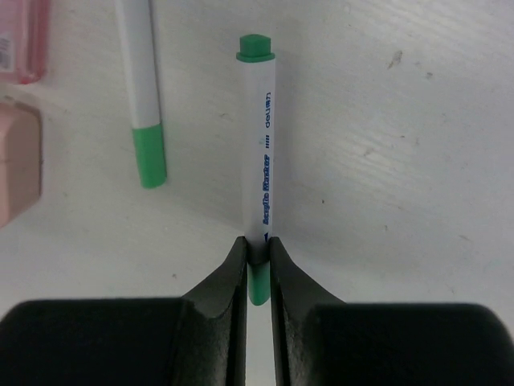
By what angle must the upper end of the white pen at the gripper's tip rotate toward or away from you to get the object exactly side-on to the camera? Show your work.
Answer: Ends: upper [257, 34]; lower [258, 305]
Axis, lower to upper (right, down, forward): [-0.01, -0.85, -0.52]
Result: Turn it 34° away from me
